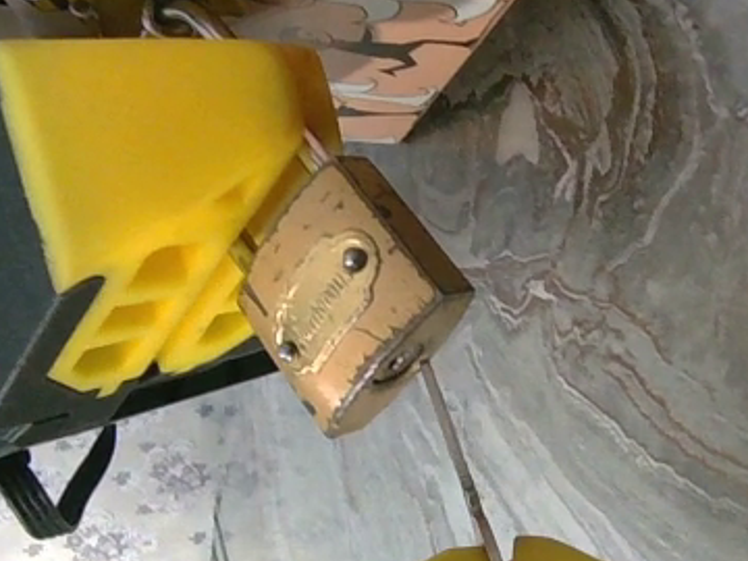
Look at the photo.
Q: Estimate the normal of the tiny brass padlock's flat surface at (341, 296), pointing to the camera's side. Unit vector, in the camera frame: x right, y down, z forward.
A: x=-0.58, y=-0.07, z=-0.81
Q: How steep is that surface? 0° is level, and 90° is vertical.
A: 39 degrees.
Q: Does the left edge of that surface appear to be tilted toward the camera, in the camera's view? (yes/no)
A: No.
